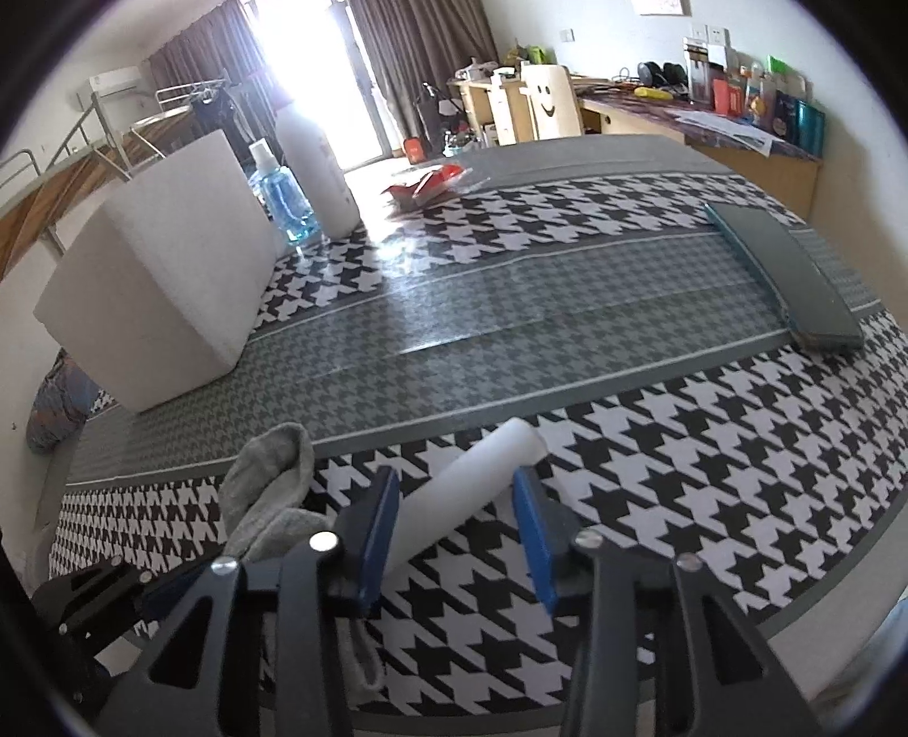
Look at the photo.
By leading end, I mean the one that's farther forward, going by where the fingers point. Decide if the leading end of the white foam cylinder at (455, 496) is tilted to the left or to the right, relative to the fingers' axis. to the right
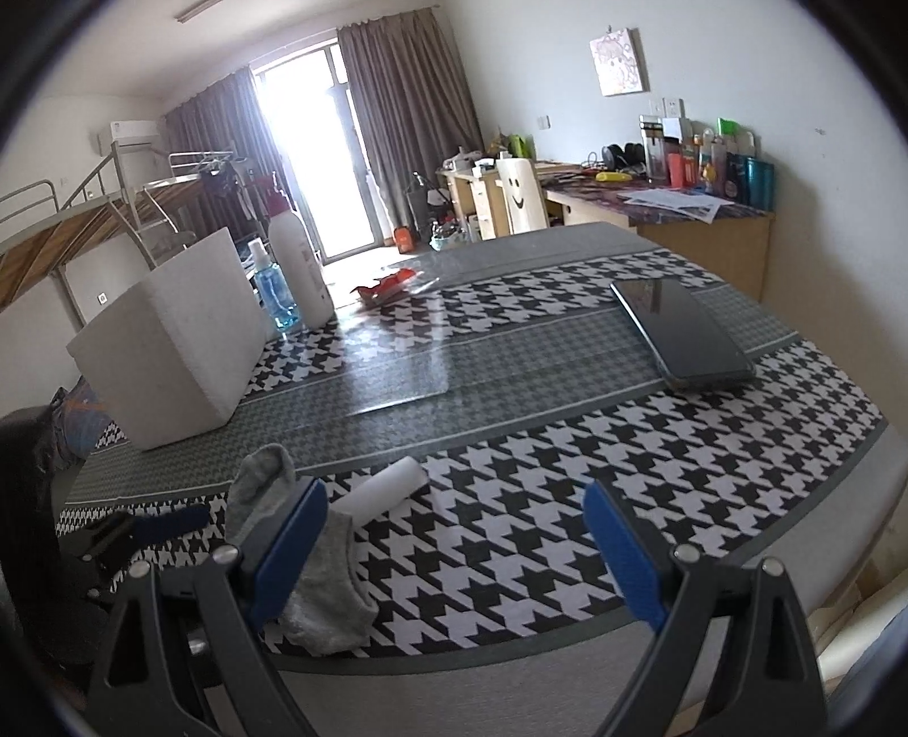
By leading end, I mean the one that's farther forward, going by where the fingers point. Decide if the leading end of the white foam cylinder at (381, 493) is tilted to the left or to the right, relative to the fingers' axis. to the right
